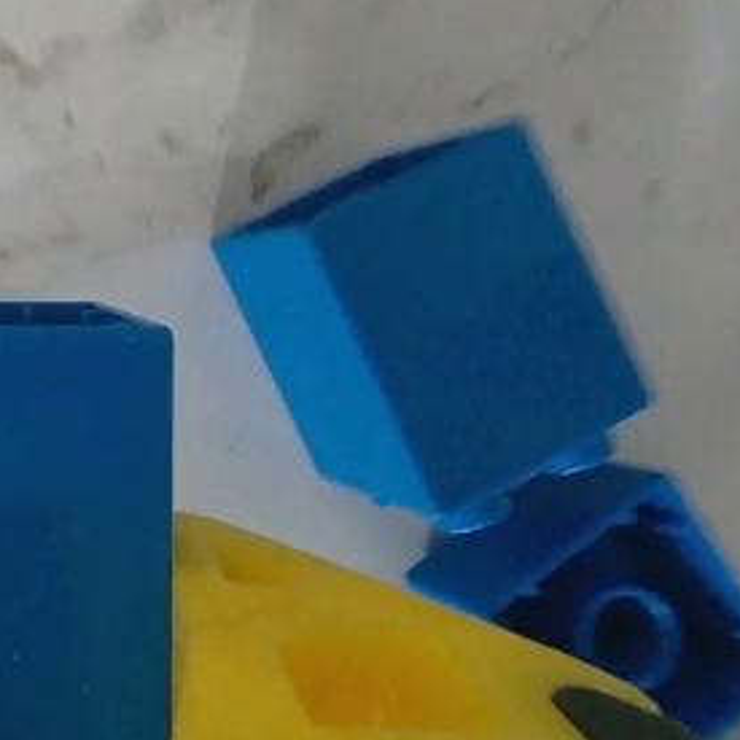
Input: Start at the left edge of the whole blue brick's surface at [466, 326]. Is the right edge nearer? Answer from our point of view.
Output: No.
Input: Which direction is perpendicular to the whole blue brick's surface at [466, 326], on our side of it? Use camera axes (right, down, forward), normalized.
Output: [0.47, 0.04, -0.88]
